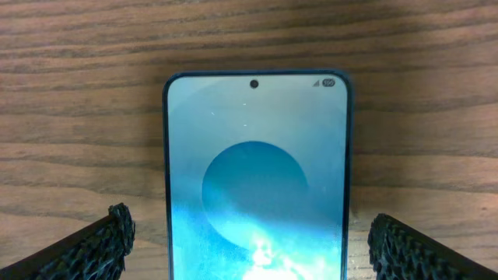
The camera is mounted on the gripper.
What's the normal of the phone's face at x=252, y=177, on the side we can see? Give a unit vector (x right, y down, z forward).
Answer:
[-0.10, 0.08, -0.99]
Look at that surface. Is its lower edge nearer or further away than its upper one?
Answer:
Further away
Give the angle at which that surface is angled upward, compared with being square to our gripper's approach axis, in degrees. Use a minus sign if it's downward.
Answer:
21
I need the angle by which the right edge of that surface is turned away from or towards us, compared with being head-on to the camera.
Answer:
5° towards us
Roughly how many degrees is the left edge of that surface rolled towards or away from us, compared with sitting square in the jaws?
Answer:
5° away from us
